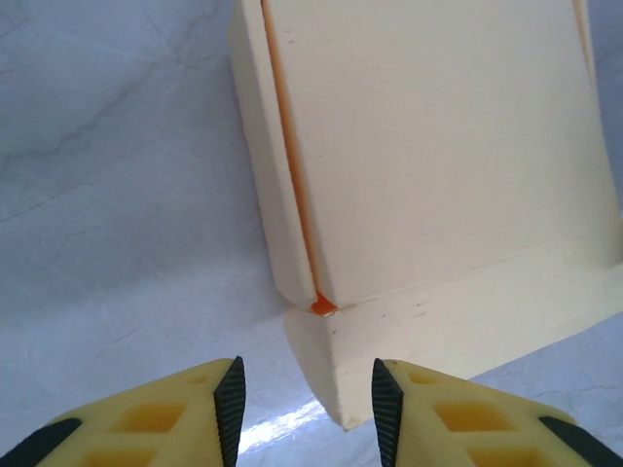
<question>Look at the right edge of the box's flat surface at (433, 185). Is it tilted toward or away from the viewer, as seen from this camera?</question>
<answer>Away from the viewer</answer>
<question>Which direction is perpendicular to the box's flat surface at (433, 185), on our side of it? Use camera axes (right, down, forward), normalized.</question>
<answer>x=0.35, y=-0.03, z=-0.94</answer>
